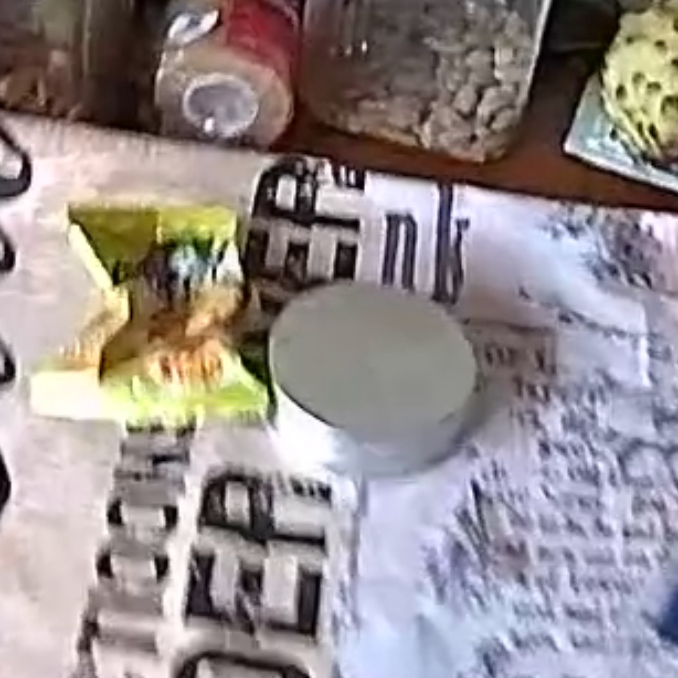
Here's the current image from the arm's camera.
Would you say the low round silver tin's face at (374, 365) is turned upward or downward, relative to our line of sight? Up.
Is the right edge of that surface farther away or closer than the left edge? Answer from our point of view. Farther away.
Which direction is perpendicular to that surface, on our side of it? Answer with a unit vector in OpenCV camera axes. [0.12, -0.65, -0.75]
